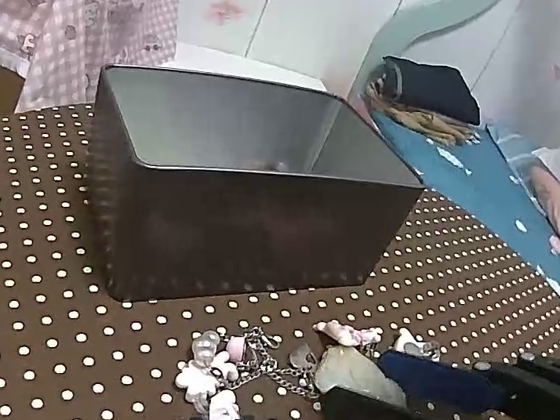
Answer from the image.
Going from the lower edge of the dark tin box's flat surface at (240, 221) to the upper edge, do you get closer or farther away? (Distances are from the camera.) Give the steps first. Normal (right, down, forward): [0.40, 0.64, -0.66]
Result: closer
